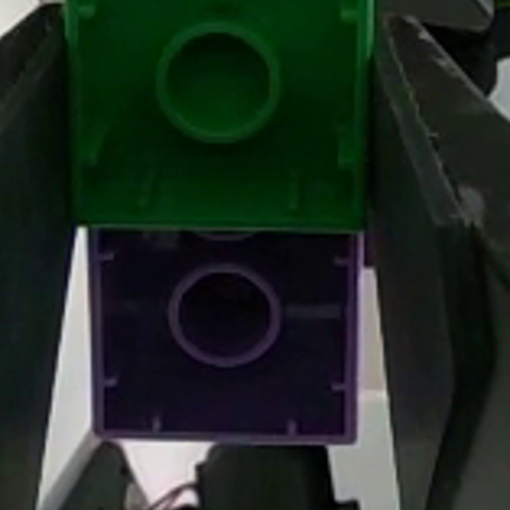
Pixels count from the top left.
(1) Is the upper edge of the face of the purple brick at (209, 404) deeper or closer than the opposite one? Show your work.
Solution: Normal (right, down, forward): x=-0.05, y=0.36, z=-0.93
Result: closer
